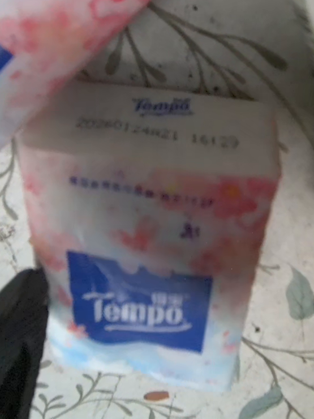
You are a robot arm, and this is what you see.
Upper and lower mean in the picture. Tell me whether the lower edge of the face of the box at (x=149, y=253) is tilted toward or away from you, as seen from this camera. away from me
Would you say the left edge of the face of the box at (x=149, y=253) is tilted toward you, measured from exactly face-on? no
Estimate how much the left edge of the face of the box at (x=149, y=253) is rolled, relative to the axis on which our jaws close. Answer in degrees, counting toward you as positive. -3
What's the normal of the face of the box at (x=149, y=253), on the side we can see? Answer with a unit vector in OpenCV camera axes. [-0.13, 0.68, -0.72]
